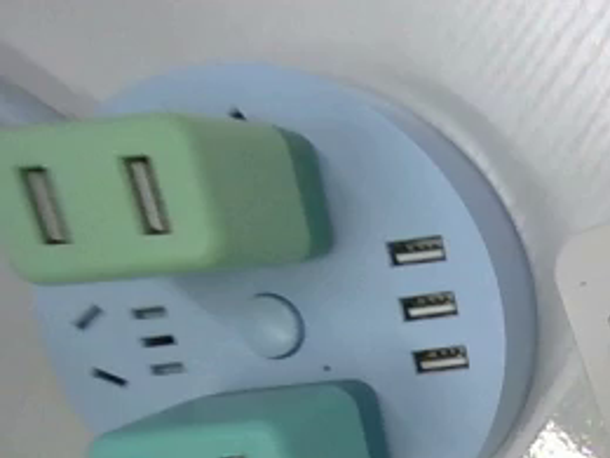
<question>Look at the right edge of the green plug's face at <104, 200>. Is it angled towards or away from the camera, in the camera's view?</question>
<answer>towards</answer>
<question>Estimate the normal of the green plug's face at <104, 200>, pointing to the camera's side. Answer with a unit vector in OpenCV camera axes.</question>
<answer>[-0.42, 0.05, -0.91]</answer>
